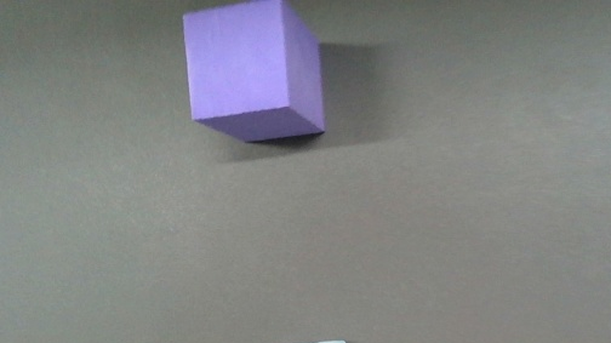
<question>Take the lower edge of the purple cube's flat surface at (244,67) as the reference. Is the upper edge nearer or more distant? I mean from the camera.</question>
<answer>More distant.</answer>
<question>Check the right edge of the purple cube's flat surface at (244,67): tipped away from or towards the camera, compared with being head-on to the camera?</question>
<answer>Towards.</answer>
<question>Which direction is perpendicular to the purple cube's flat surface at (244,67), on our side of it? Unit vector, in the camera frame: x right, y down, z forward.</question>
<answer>x=-0.34, y=-0.14, z=-0.93</answer>
